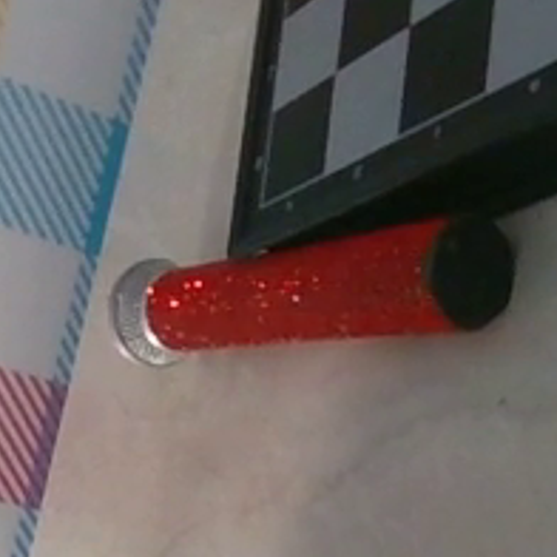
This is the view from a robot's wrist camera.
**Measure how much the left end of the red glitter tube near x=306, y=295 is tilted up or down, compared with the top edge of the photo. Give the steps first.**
Ends: left x=112, y=319; right x=513, y=270
Result: 7 deg down

